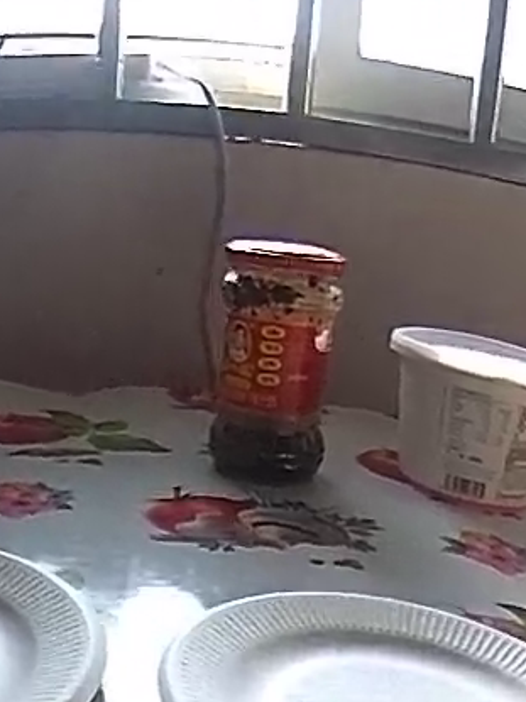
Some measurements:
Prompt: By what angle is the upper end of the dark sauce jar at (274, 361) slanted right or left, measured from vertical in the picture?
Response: 6 degrees right

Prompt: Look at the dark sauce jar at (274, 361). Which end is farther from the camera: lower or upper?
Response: Lower

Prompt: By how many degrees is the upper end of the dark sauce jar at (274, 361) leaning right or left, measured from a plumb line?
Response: 1 degree right

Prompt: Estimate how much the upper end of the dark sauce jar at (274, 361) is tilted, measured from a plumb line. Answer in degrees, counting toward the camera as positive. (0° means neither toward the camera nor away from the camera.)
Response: 0

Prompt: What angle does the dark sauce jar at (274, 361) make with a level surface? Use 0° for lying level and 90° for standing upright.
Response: 89 degrees

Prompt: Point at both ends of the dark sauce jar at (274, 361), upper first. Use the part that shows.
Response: (287, 240) and (260, 483)

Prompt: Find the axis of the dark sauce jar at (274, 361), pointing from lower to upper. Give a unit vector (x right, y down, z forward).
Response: [0.11, -0.97, -0.20]

